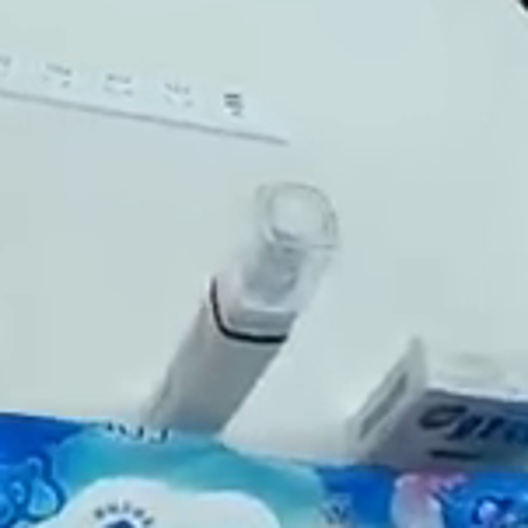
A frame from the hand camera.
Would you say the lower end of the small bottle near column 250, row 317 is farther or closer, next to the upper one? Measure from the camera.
farther
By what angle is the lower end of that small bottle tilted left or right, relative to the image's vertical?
left by 30 degrees
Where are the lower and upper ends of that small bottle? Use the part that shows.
column 172, row 438 and column 315, row 189
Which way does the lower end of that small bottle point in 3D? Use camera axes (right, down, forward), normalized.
x=-0.40, y=0.75, z=0.52
